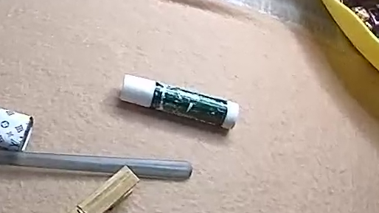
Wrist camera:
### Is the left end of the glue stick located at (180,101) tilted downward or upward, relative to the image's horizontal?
Upward

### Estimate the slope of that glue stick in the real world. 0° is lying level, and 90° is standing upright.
0°

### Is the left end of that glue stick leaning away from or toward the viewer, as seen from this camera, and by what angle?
7° toward the viewer

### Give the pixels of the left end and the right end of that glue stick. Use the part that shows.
(121,86) and (238,117)

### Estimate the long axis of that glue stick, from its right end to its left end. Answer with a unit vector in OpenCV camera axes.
(-0.96, -0.25, -0.14)

